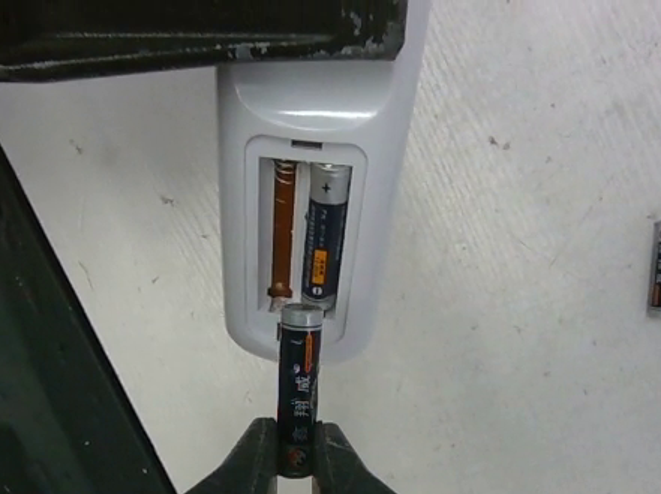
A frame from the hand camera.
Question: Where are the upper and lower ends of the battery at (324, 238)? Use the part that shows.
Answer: (331, 164) and (317, 309)

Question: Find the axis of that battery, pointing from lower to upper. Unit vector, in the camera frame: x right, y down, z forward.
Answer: [0.09, -0.87, -0.48]

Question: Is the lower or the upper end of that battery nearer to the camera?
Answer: upper

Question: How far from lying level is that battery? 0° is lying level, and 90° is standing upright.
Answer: 29°

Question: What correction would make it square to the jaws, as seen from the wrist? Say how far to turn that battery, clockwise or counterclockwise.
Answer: turn it 3° CCW

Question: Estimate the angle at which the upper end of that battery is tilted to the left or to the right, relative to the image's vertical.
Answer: 5° right

